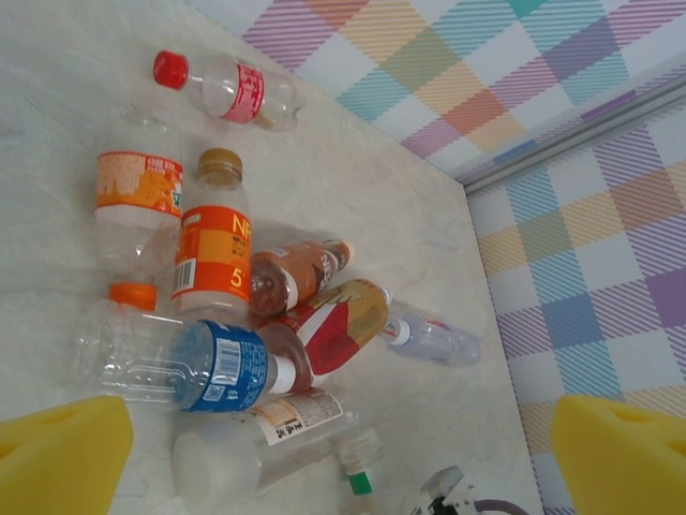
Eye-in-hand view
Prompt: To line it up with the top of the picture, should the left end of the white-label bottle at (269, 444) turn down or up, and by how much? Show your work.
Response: Ends: left (176, 488); right (352, 404)
Result: Turn it up by 26 deg

